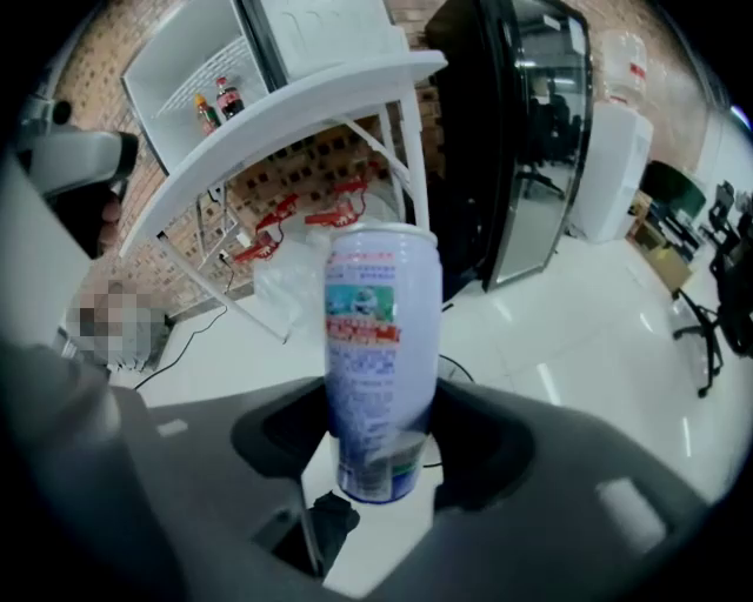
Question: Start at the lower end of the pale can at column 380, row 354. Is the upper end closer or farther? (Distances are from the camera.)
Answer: closer

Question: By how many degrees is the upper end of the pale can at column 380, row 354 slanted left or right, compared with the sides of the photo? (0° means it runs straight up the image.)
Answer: left by 2°

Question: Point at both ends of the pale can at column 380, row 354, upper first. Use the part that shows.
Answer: column 376, row 223 and column 385, row 502

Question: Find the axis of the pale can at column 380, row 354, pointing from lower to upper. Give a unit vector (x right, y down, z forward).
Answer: (-0.03, -0.99, -0.10)

